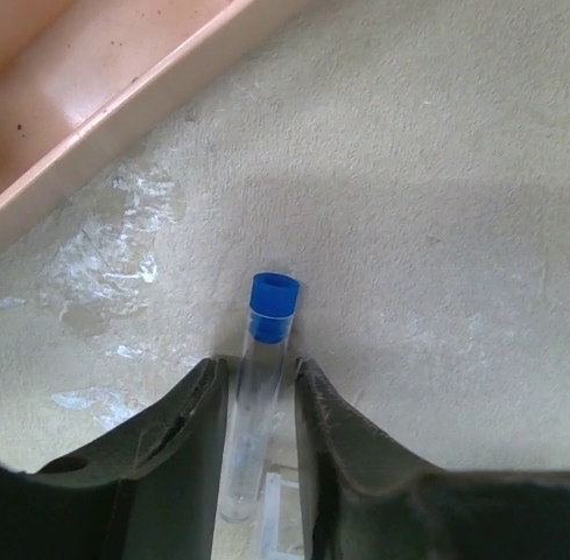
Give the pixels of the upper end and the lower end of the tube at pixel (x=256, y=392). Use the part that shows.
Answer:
(x=278, y=273) and (x=233, y=522)
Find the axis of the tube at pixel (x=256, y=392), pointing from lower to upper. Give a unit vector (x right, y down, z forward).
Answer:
x=0.17, y=-0.90, z=-0.41
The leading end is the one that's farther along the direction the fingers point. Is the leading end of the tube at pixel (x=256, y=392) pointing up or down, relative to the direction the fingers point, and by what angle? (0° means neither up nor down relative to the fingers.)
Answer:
up by 67 degrees
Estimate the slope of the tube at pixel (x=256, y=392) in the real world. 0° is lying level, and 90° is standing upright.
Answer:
5 degrees
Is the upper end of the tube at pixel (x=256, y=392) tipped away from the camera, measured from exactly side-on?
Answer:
no
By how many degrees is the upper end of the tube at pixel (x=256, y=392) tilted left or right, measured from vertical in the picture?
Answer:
right by 10 degrees
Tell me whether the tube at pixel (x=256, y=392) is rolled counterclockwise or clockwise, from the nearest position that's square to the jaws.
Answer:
clockwise
